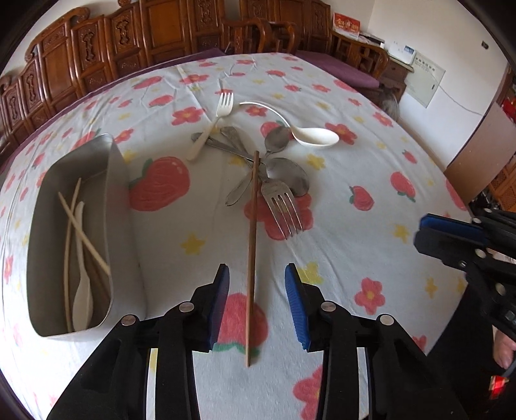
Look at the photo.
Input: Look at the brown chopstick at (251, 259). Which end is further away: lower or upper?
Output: upper
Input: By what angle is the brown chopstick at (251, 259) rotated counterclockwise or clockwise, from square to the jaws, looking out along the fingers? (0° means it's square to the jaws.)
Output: clockwise by 3 degrees
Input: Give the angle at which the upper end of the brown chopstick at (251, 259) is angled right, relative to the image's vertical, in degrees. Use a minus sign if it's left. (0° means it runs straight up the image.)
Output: 2
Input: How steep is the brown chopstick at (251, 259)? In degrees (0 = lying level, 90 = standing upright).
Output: 0 degrees
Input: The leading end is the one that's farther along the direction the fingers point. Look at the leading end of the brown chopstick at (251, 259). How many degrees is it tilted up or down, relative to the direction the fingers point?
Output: up by 46 degrees
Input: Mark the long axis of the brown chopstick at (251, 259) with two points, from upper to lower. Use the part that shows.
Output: (256, 151) and (247, 367)
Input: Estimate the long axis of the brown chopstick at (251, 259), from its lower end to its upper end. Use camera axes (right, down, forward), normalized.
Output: (0.03, -0.85, 0.53)
